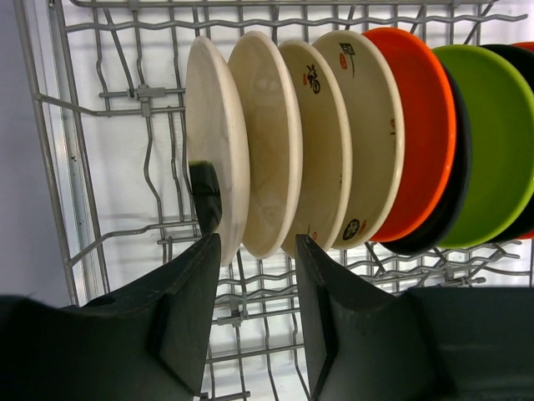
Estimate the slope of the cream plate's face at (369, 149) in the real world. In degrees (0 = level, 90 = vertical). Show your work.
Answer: Normal (right, down, forward): [-0.92, 0.07, -0.39]
Up: [0.15, 0.16, -0.98]
Result: 75°
